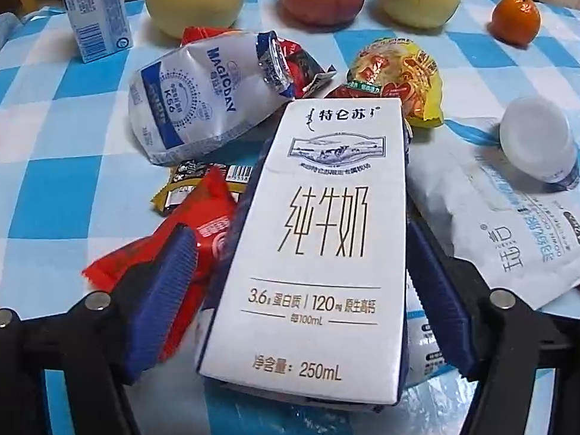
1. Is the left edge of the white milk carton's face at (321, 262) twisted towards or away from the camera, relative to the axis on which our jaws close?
away
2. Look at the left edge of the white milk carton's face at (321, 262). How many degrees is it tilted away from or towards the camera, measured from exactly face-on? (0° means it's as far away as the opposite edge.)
7 deg away
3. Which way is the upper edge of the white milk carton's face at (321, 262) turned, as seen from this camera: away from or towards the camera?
away
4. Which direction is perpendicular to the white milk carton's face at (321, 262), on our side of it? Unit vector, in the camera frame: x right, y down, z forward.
(-0.17, -0.60, -0.79)
